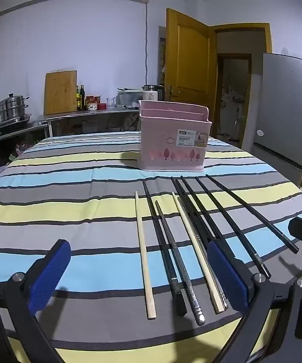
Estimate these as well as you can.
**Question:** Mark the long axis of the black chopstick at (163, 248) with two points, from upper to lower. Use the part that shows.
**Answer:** (143, 180) and (182, 316)

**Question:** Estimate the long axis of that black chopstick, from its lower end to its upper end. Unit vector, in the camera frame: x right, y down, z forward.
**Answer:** x=-0.18, y=-0.49, z=0.85

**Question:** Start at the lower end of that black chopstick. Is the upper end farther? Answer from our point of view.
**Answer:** yes

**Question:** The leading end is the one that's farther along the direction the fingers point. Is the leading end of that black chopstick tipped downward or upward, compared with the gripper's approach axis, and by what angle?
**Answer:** upward by 18 deg

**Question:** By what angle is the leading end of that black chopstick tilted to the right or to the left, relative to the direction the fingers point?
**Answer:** to the left by 7 deg

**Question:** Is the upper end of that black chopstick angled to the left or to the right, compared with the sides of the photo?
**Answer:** to the left

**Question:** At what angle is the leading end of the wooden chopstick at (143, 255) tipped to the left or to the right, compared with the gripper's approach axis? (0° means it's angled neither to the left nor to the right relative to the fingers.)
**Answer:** to the left by 4 deg

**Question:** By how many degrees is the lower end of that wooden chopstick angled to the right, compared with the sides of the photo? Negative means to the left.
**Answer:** 7

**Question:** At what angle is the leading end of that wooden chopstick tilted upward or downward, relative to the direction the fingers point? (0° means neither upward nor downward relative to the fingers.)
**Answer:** upward by 17 deg

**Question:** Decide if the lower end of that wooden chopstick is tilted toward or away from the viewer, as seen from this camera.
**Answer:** toward the viewer

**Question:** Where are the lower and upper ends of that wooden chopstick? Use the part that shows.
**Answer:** (152, 319) and (135, 191)

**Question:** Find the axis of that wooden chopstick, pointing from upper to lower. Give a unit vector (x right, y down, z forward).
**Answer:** x=0.14, y=0.49, z=-0.86

